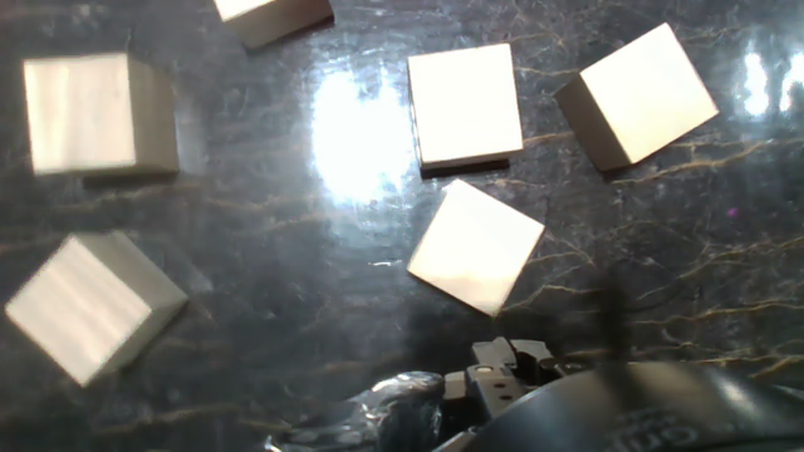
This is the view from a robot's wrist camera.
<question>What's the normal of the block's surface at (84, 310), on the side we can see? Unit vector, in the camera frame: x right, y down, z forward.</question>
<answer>[0.07, 0.00, -1.00]</answer>
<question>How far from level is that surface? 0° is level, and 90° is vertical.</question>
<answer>4 deg</answer>
